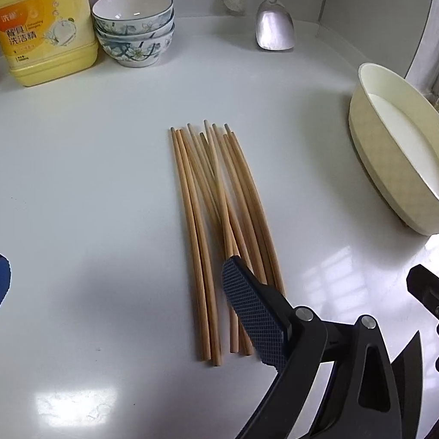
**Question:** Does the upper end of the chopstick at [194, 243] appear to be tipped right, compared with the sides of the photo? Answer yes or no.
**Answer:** No

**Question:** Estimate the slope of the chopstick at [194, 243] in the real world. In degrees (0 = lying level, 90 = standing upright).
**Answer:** 0°

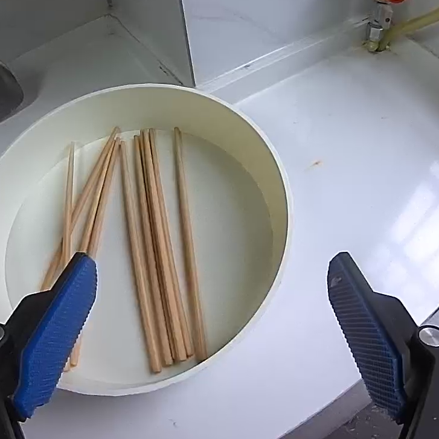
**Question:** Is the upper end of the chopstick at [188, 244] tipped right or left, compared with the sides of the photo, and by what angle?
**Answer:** 7° left

